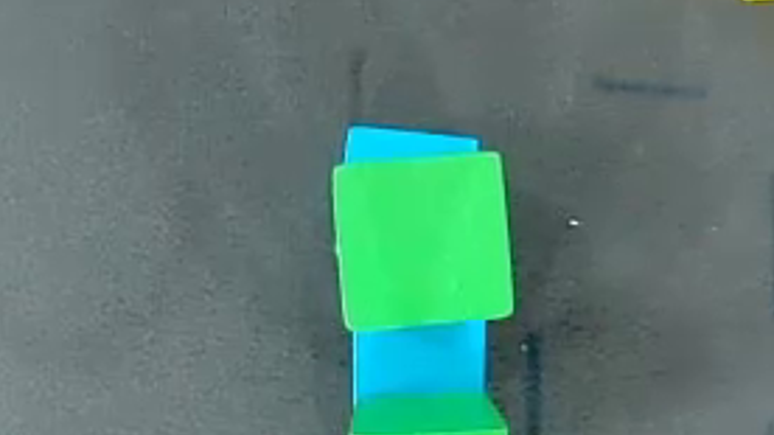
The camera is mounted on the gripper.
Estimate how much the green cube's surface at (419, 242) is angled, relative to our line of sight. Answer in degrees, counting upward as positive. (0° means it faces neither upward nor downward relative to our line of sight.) 0
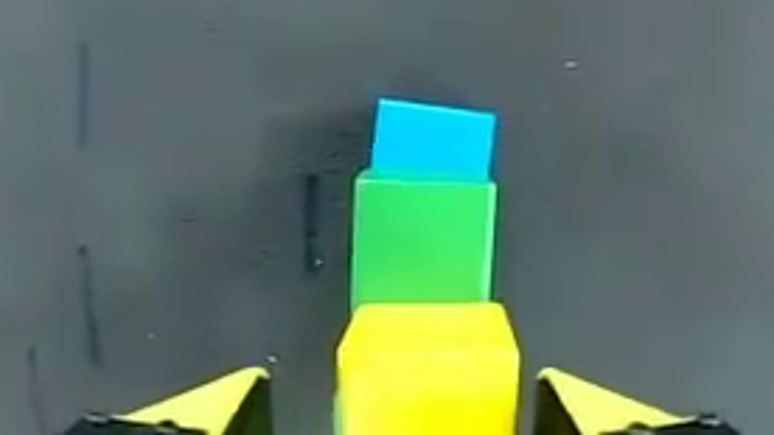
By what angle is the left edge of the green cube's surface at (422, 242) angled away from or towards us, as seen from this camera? 0°.
